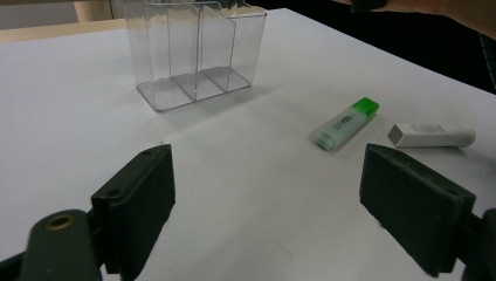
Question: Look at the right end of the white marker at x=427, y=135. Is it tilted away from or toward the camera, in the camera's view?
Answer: away

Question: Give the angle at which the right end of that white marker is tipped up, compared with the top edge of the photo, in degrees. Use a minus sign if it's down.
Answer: 0

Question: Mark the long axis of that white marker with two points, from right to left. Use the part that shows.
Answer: x=475, y=136 and x=387, y=135

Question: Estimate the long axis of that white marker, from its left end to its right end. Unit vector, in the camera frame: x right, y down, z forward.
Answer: [0.99, 0.00, 0.15]

